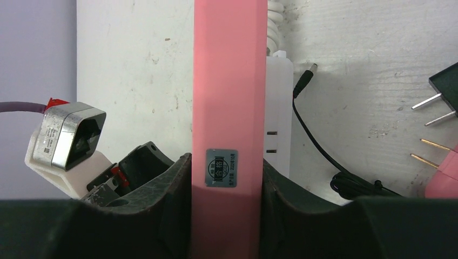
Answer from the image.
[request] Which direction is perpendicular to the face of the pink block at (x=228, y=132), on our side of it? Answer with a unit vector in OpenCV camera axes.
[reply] x=-0.04, y=0.05, z=-1.00
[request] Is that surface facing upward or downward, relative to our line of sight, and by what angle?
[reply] Down by 4 degrees
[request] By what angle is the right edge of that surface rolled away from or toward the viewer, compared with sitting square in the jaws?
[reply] Toward by 3 degrees
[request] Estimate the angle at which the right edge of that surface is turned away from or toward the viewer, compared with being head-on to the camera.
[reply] Toward by 3 degrees
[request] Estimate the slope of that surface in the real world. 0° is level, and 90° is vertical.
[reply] 38 degrees
